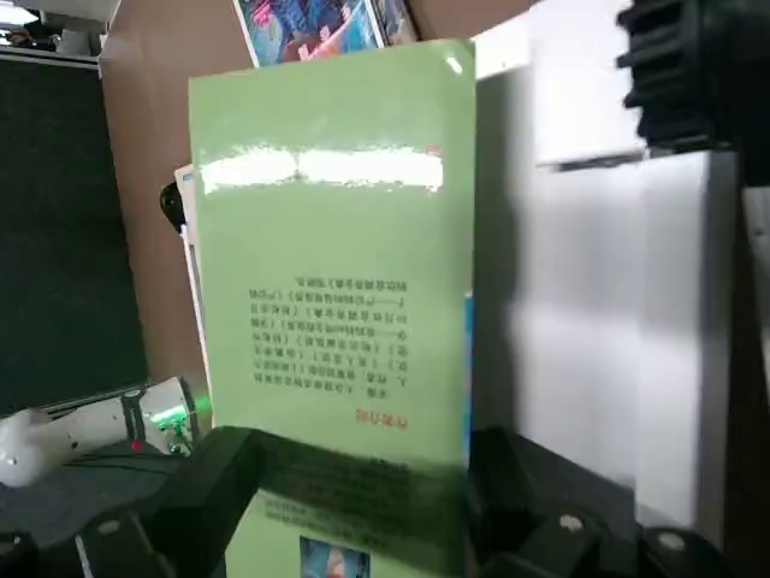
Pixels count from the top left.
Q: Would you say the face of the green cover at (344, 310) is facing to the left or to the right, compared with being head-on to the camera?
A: To the left
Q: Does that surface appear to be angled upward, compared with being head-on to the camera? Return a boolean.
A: False
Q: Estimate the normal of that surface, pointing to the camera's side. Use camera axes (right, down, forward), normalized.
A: x=-0.38, y=0.12, z=-0.92
